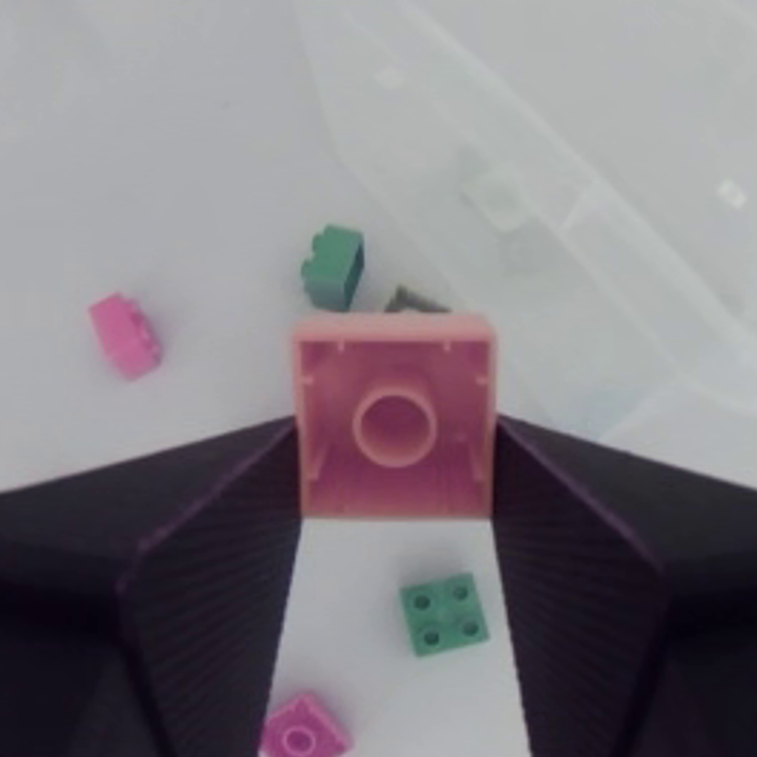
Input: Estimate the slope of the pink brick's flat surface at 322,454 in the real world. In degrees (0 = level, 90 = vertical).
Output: 34°
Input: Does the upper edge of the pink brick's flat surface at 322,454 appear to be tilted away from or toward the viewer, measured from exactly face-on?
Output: Toward
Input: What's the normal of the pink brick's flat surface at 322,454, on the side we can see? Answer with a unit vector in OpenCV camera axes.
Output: (-0.07, 0.23, -0.97)
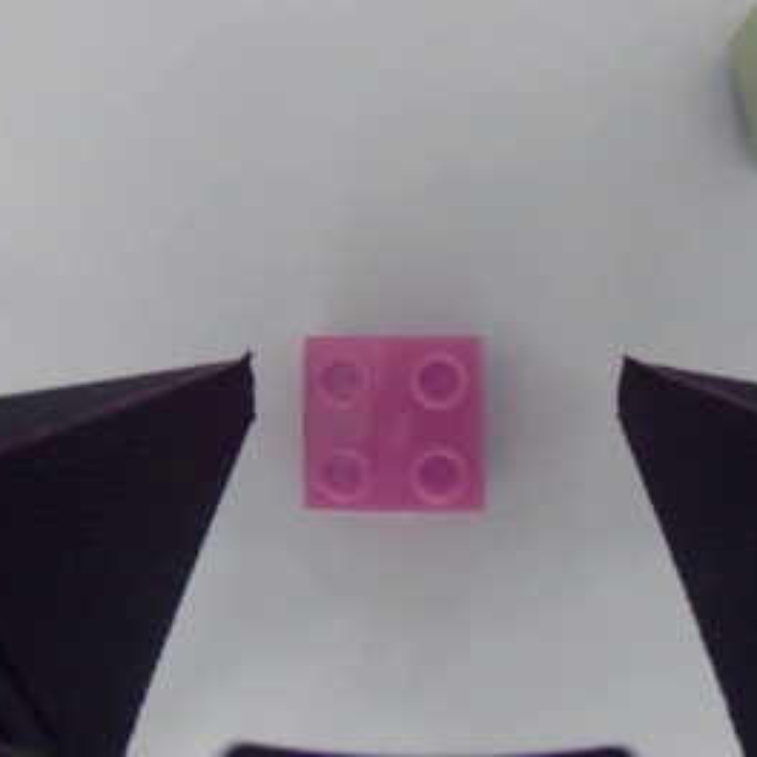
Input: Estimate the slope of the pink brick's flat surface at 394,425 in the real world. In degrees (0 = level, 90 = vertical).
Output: 3°
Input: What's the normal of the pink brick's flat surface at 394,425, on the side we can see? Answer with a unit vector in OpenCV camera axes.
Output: (-0.09, -0.05, -0.99)
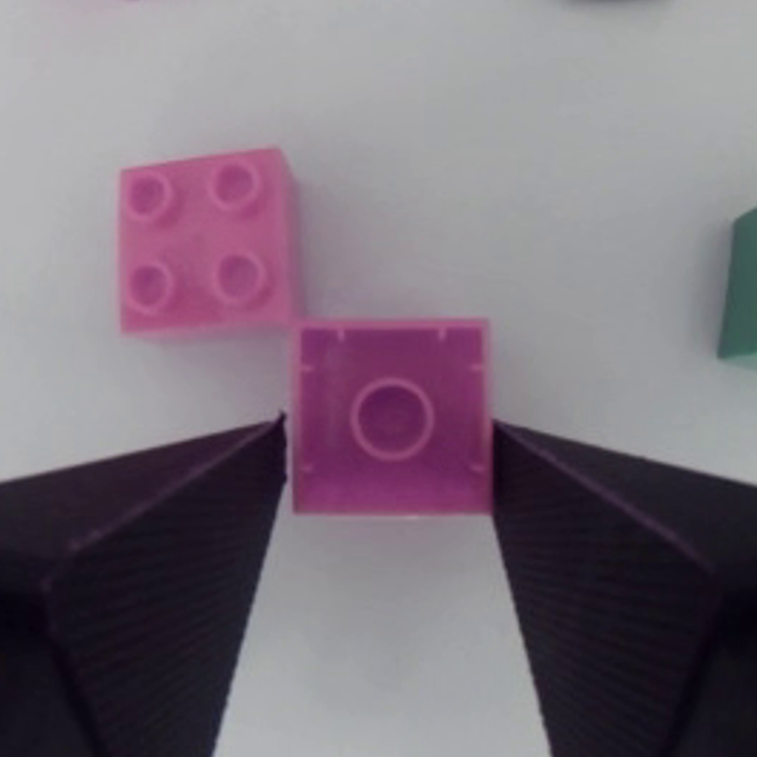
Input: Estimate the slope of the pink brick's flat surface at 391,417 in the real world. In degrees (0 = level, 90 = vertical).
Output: 6°
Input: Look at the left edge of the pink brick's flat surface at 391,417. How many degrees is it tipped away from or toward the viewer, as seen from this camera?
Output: Away by 2°
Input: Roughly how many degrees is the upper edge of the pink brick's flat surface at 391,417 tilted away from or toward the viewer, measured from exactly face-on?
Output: Toward by 8°
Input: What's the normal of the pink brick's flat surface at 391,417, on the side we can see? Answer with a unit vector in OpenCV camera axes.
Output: (-0.05, 0.07, -1.00)
